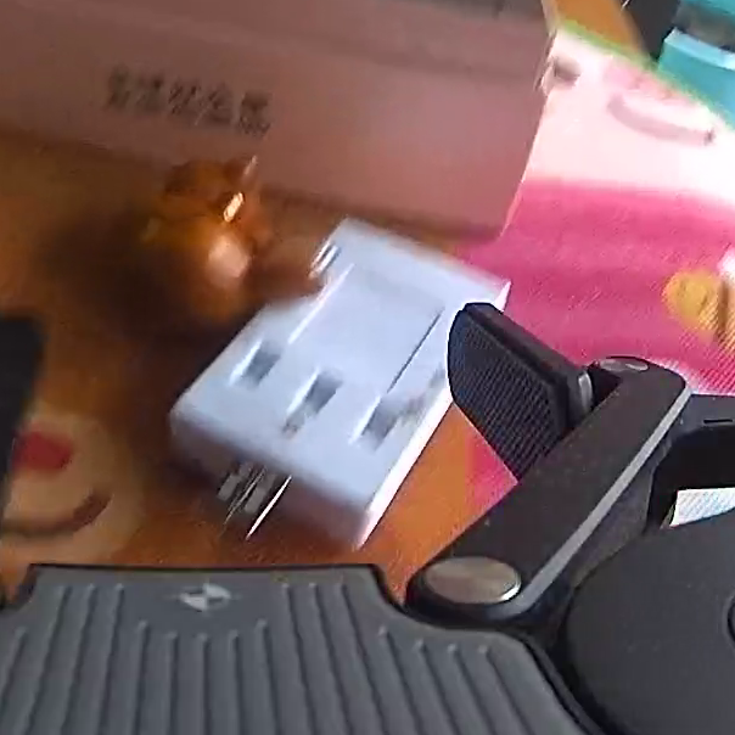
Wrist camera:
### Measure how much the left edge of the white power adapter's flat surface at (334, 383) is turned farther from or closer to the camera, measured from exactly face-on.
10 deg closer to the camera

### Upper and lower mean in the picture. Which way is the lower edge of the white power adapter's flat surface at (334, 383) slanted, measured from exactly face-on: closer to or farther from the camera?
closer to the camera

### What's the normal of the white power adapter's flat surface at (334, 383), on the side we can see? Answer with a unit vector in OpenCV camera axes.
[0.17, -0.62, -0.76]

